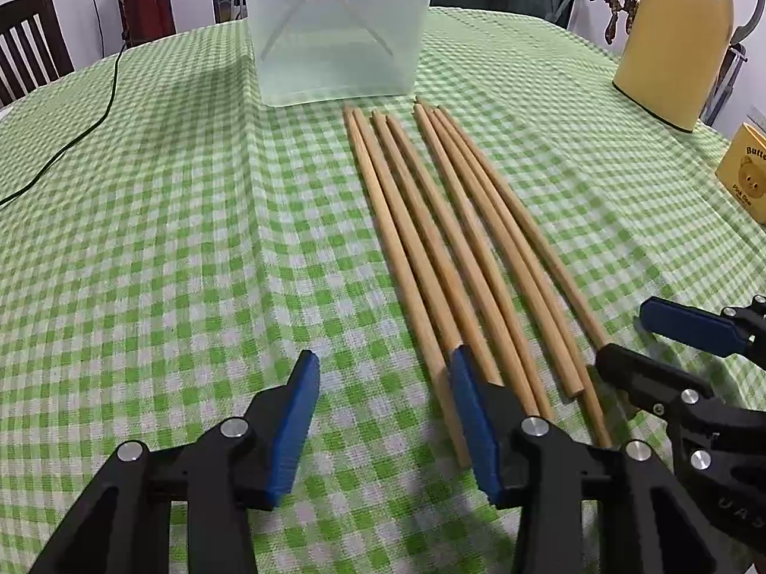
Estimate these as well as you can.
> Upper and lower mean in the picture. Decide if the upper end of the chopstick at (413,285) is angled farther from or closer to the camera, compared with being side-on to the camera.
Farther from the camera
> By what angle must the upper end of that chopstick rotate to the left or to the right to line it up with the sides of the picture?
Turn it 18 degrees to the right
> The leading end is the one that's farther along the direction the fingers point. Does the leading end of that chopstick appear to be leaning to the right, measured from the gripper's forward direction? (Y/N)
N
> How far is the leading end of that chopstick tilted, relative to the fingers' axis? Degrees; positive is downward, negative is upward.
-37
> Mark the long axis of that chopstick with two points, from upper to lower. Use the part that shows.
(352,105) and (470,465)
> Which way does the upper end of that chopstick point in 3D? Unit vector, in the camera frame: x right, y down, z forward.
x=-0.22, y=-0.81, z=0.55
